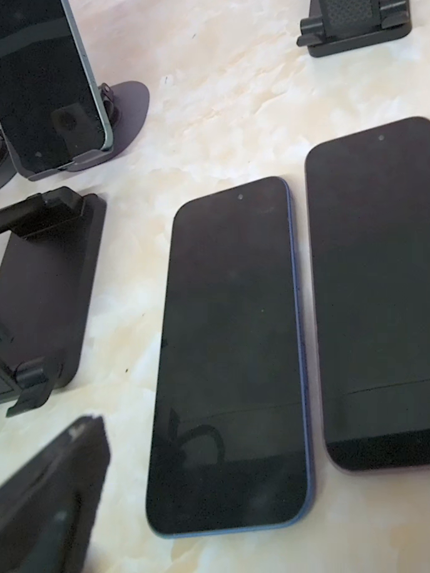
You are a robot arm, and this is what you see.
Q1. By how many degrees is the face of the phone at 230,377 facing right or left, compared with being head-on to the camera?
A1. 28 deg left

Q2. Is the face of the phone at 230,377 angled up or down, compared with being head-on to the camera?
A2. up

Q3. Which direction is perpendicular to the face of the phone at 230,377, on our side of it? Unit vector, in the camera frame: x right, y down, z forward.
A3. x=-0.49, y=-0.36, z=-0.79

